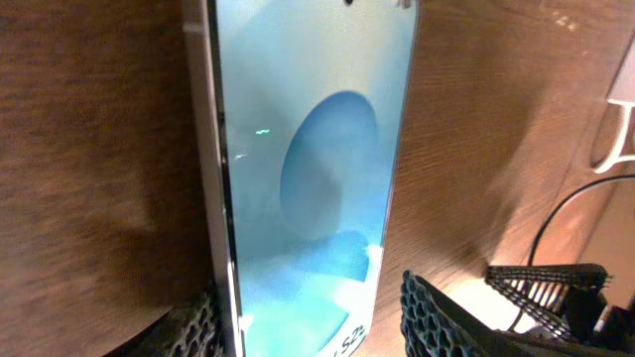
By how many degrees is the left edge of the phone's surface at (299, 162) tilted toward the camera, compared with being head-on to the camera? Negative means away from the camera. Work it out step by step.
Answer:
Normal (right, down, forward): x=0.66, y=0.32, z=-0.68
Result: 40
